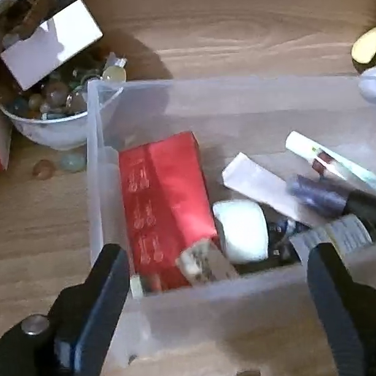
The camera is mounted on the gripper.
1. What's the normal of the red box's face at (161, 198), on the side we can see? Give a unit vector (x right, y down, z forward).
(-0.21, -0.47, -0.86)
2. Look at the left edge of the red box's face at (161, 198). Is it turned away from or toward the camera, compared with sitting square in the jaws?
Away
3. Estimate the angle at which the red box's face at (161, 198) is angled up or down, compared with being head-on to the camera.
Up by 27 degrees
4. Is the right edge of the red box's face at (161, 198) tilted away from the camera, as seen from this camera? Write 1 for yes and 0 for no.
0
